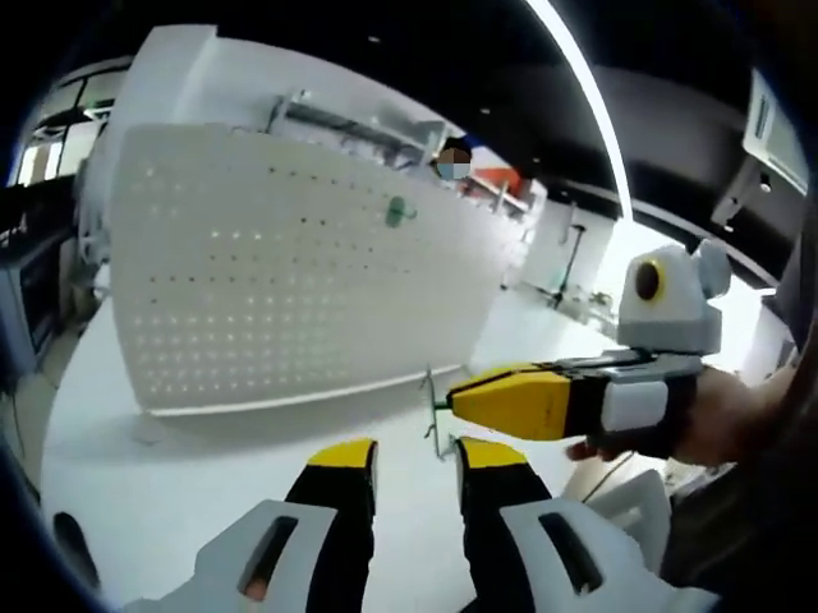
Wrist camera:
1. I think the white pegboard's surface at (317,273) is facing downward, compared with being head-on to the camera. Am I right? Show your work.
Normal (right, down, forward): [0.60, 0.42, -0.68]
Result: Yes
